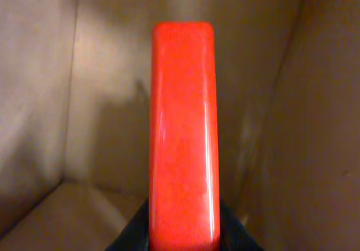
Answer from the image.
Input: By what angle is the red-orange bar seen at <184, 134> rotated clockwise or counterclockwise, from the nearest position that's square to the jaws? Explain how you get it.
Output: Ends: upper <187, 22>; lower <181, 250>
Axis, lower to upper (right, down, forward): x=0.03, y=-0.98, z=0.19
Fingers: x=0.03, y=-0.44, z=0.90
Result: 1° clockwise
